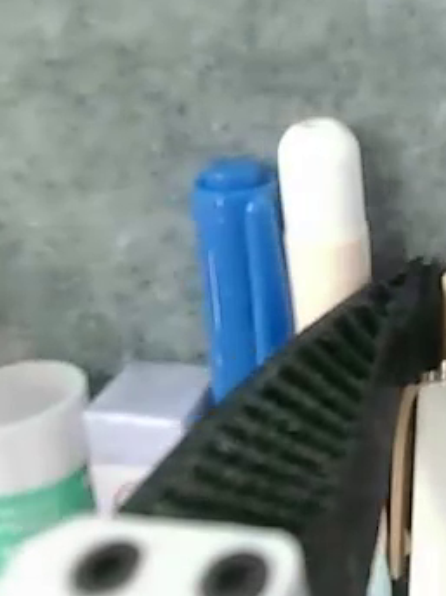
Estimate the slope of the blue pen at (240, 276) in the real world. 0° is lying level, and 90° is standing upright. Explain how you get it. Ends: lower (247, 397); upper (233, 158)
Axis, upper to lower (right, down, forward): [0.08, 0.90, 0.42]
Up: [-0.42, 0.47, -0.78]
Result: 3 deg.
